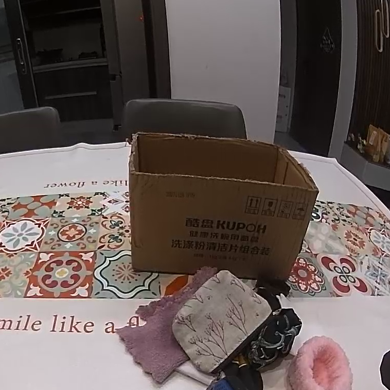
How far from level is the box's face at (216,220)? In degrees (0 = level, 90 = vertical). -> 88°
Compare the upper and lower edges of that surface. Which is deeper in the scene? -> lower
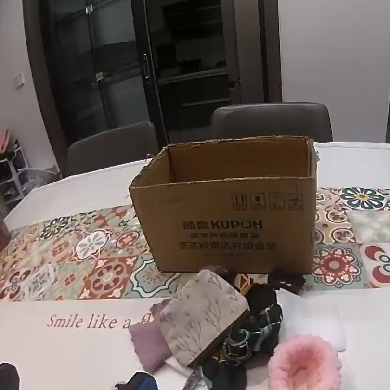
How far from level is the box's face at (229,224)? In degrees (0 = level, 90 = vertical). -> 88°
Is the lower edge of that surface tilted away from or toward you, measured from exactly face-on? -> away
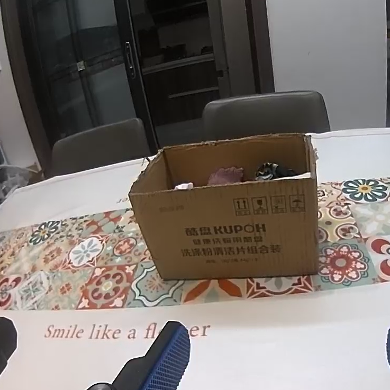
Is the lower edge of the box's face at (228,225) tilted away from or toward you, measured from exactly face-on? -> away
